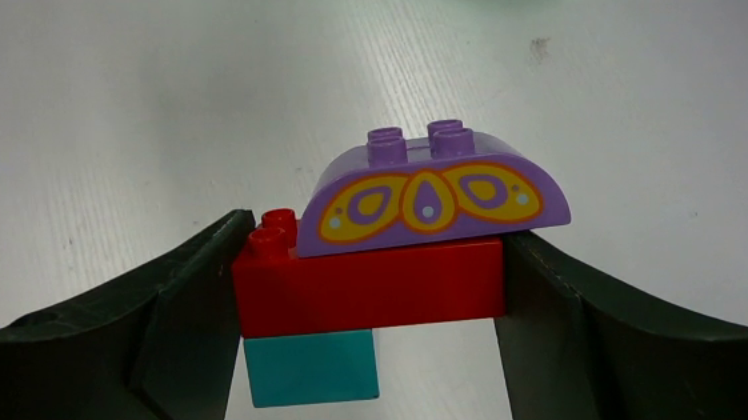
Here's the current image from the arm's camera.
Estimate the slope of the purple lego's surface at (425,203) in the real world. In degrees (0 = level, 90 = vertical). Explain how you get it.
Normal (right, down, forward): [-0.01, 0.26, -0.96]
Up: [0.04, -0.17, -0.98]
Result: 25°
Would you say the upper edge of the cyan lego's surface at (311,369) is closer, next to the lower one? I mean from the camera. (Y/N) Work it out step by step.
Normal (right, down, forward): [0.05, 0.32, -0.95]
Result: Y
